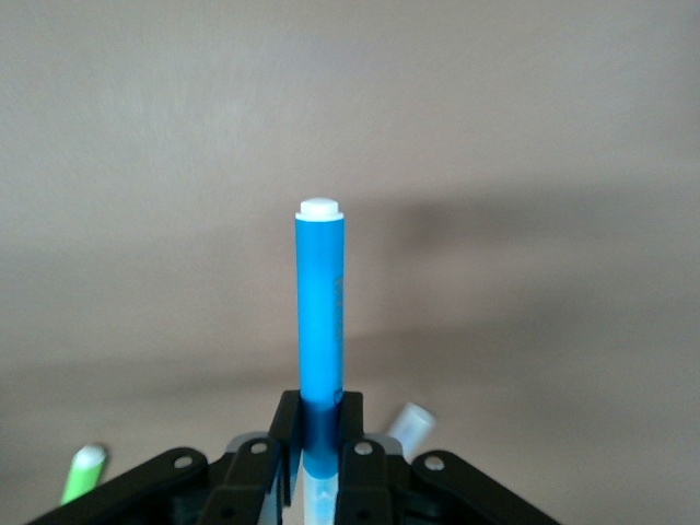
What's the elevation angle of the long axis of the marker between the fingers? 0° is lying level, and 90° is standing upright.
1°
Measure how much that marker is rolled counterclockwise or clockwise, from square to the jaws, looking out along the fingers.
CW by 2°
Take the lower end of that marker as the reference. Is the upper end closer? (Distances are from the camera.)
Yep
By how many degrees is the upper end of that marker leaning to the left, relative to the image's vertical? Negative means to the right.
-1
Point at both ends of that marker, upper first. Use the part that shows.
x=321, y=198 and x=318, y=524
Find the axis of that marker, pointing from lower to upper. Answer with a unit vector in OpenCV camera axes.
x=0.03, y=-0.97, z=-0.24
